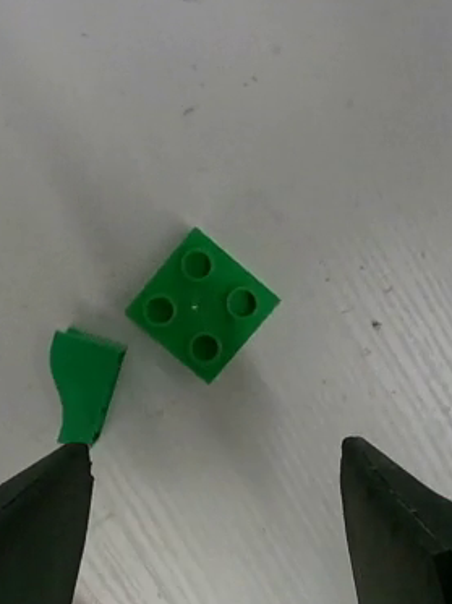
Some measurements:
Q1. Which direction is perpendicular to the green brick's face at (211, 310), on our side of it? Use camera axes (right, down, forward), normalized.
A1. (0.00, 0.02, -1.00)

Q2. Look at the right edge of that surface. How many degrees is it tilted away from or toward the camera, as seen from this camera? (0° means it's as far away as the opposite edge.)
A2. Toward by 1°.

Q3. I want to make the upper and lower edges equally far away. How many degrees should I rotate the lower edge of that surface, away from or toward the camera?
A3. Turn it toward the camera by 2°.

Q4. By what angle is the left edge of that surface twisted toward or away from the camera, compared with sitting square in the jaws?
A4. Toward by 2°.

